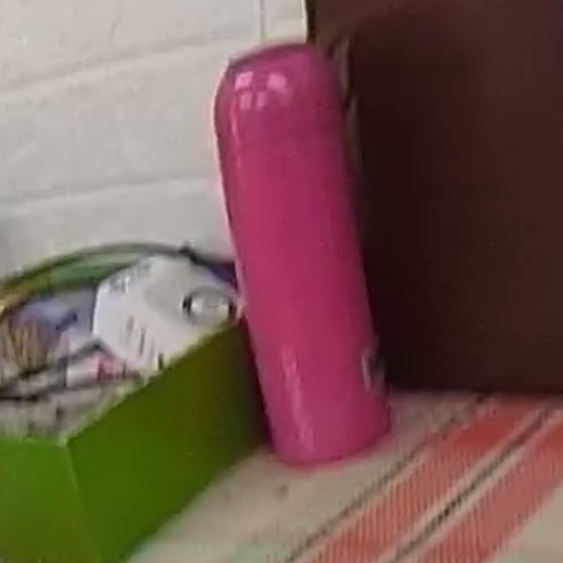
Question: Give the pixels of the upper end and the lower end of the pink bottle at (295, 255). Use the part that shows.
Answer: (274, 43) and (333, 464)

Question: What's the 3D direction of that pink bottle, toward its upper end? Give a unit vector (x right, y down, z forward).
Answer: x=-0.21, y=-0.96, z=-0.17

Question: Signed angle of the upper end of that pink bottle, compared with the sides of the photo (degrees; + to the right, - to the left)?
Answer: -8

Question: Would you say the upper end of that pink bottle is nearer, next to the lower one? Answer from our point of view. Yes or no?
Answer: Yes.

